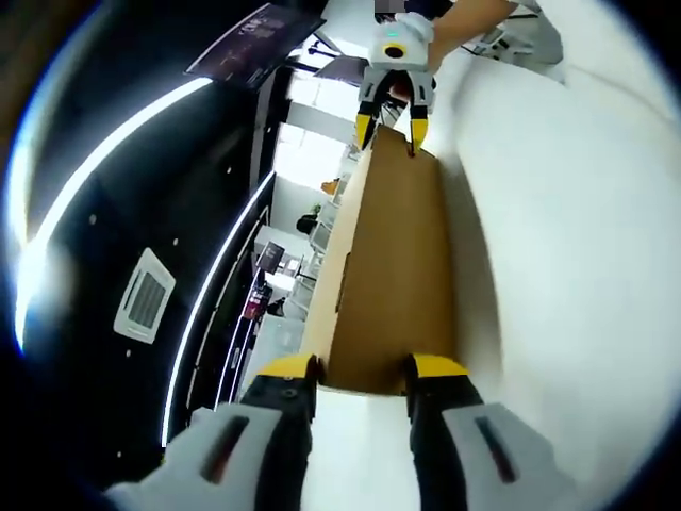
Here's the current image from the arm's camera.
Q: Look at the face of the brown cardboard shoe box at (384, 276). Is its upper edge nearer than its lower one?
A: no
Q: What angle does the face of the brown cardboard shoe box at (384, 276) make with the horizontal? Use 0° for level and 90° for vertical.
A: 86 degrees
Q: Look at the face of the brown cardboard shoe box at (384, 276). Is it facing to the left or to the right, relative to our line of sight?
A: to the right
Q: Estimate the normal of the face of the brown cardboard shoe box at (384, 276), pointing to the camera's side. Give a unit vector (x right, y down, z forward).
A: (0.38, -0.47, -0.80)
